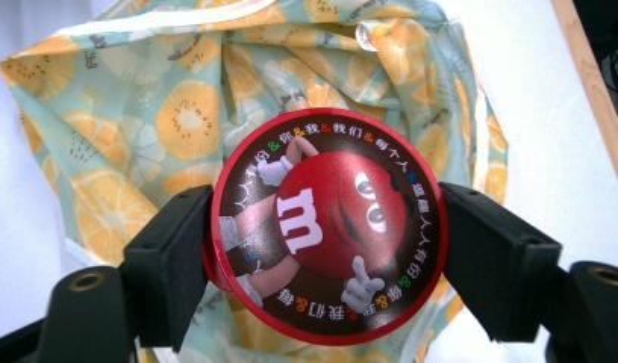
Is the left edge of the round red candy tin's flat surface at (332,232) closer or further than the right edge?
closer

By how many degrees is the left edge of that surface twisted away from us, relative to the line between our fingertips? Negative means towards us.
-4

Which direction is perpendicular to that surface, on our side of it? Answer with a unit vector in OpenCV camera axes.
x=0.12, y=-0.19, z=-0.98

